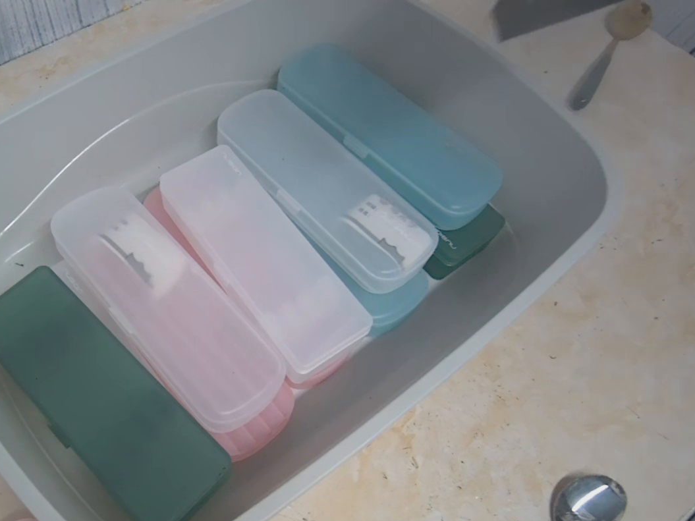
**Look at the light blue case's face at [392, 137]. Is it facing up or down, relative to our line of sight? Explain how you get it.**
Normal (right, down, forward): [0.26, -0.60, -0.76]
Result: up

